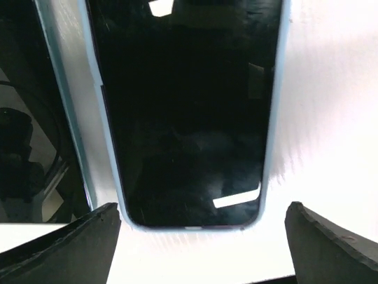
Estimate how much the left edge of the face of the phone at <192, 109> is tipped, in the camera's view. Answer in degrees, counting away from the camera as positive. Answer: 2
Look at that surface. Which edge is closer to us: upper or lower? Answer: upper
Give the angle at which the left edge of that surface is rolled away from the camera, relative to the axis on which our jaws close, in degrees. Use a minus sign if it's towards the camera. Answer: 0
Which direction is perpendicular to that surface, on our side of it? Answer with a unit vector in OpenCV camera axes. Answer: x=-0.05, y=0.45, z=-0.89
